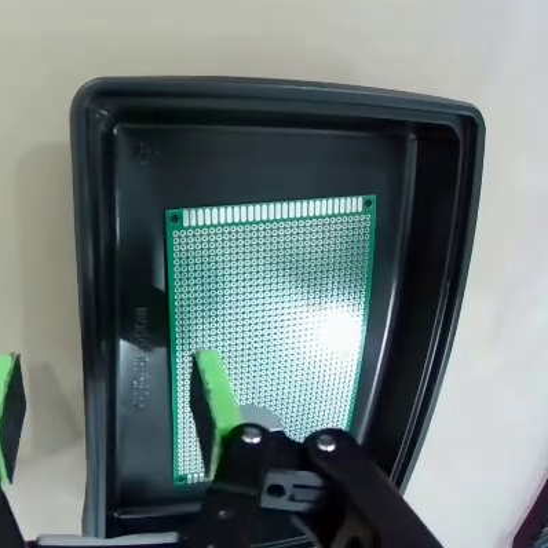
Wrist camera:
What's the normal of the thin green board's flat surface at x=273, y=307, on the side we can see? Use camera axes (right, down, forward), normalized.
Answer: (0.36, 0.32, -0.88)
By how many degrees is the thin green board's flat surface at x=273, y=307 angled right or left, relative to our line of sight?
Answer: right by 22°
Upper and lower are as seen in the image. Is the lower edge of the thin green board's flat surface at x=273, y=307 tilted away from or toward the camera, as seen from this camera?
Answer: away from the camera
